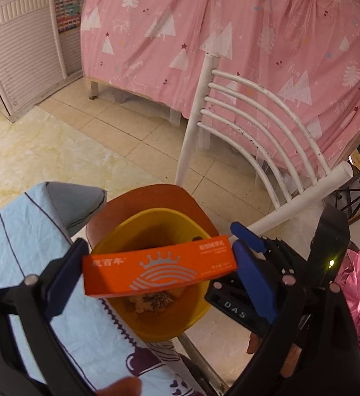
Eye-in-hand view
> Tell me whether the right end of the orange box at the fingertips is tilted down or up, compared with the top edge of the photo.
up
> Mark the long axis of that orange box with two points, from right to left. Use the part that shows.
x=233, y=250 and x=82, y=280
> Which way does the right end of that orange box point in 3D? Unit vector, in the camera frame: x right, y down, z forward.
[0.95, -0.15, 0.27]
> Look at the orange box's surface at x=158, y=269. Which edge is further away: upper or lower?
the upper edge
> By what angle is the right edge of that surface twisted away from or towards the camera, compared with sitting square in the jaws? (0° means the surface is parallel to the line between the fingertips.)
3 degrees away from the camera
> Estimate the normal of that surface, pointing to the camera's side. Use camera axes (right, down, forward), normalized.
[0.15, -0.53, -0.83]
